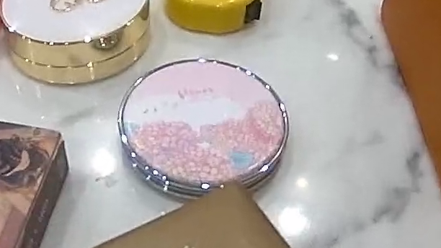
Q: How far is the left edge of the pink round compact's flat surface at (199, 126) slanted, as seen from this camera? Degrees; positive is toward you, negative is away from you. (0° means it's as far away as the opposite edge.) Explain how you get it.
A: Normal (right, down, forward): [0.07, -0.65, -0.76]
Result: 3
